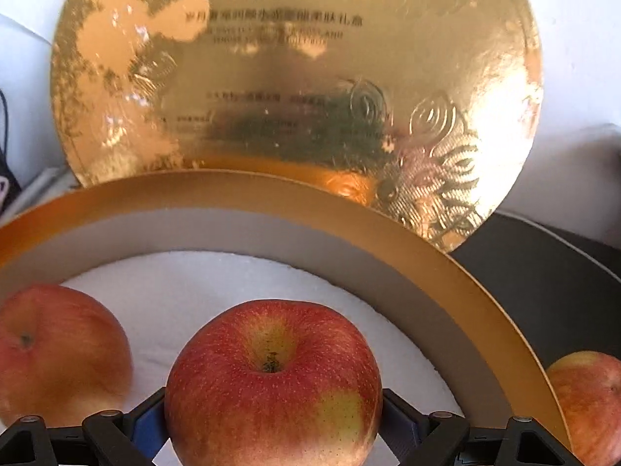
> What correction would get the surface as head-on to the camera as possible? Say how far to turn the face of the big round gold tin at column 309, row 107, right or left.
turn it right by 6°
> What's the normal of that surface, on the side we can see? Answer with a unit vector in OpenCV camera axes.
x=-0.10, y=0.34, z=-0.93
